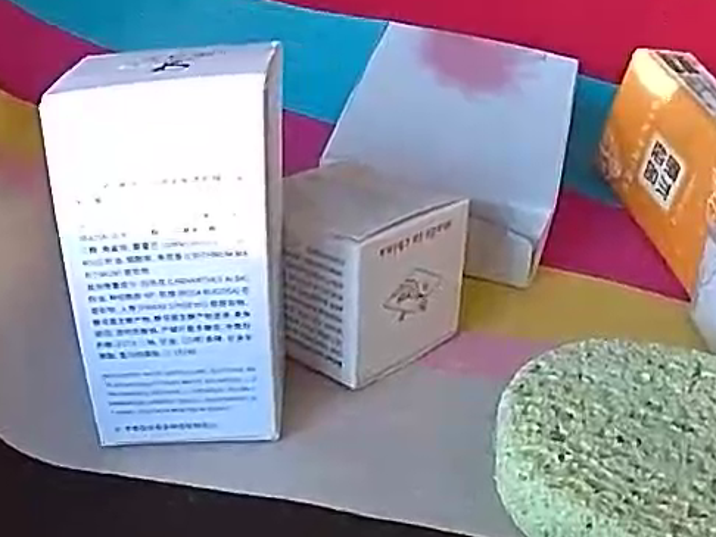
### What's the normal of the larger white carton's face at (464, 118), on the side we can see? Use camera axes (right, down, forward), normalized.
[0.05, -0.70, -0.71]

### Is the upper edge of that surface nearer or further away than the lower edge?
Further away

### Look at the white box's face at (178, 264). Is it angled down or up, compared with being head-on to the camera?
Down

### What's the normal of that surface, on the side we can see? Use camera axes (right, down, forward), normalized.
[0.01, 0.44, -0.90]

